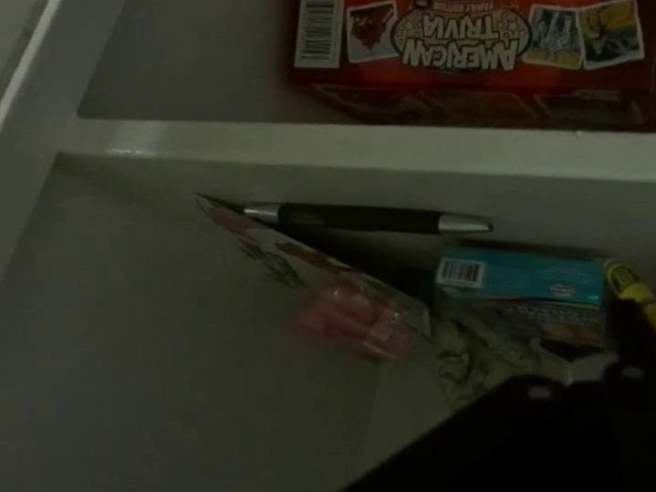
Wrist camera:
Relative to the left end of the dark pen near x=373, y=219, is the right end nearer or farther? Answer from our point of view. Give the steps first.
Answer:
Ends: right x=492, y=226; left x=243, y=211
Axis, left to right (right, down, forward): [0.82, 0.07, -0.57]
Result: nearer
